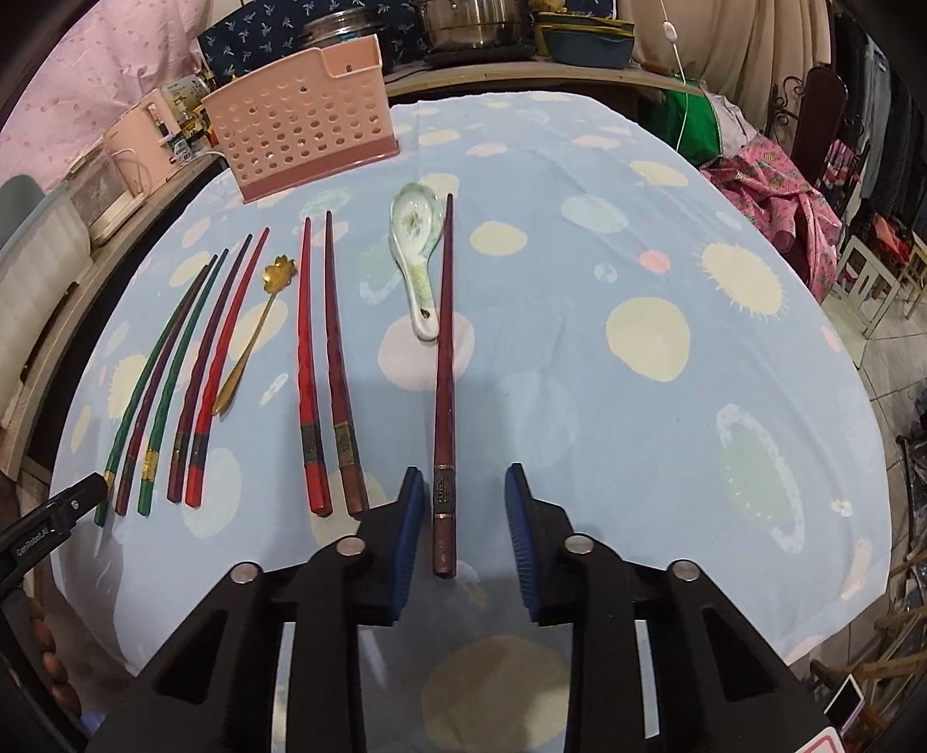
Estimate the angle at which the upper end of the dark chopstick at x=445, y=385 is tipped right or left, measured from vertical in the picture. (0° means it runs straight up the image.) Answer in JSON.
{"direction": "right", "degrees": 1}
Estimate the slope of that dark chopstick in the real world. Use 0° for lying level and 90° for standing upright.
0°
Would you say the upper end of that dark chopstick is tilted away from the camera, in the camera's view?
yes
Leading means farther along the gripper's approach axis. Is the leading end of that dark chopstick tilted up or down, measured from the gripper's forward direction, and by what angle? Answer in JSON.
{"direction": "up", "degrees": 44}
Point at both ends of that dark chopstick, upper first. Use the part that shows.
x=449, y=193 and x=445, y=577
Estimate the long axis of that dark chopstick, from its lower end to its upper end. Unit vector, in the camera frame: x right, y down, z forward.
x=-0.02, y=-0.84, z=0.55
